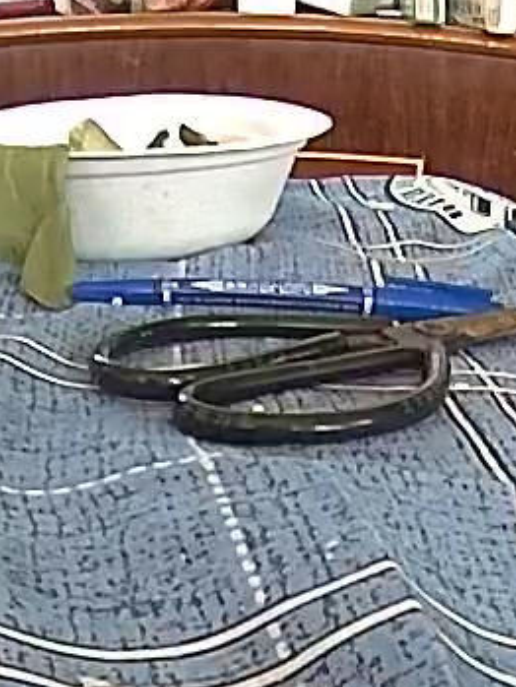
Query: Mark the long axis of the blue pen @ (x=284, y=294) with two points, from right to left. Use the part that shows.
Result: (x=498, y=310) and (x=69, y=296)
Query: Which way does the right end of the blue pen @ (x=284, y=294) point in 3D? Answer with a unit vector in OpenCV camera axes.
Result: [0.99, 0.02, 0.11]
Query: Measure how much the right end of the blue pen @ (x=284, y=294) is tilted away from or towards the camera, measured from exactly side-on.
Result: 8° away from the camera
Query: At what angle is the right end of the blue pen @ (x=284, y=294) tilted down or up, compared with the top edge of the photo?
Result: 2° down
